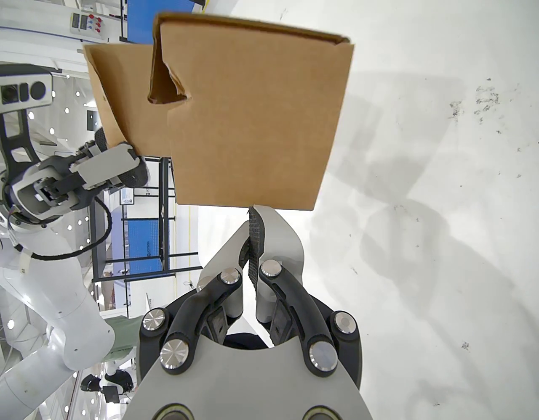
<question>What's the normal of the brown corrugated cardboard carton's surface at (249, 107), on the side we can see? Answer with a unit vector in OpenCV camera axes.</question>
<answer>x=0.11, y=0.55, z=-0.83</answer>
